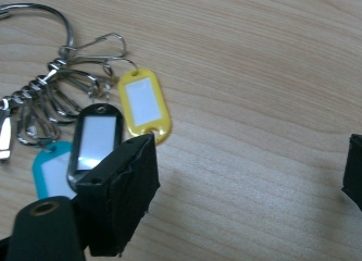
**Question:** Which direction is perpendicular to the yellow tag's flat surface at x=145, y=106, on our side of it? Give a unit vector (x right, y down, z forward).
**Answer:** [-0.19, -0.39, -0.90]

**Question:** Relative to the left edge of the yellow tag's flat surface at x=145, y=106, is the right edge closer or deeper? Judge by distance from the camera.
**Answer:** closer

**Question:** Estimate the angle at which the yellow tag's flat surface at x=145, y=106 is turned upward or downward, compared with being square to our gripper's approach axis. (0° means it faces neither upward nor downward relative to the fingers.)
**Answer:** 40 deg up

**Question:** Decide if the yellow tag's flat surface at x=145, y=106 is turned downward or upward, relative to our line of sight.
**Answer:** up

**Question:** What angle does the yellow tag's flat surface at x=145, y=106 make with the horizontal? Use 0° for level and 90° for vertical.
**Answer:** 2 deg

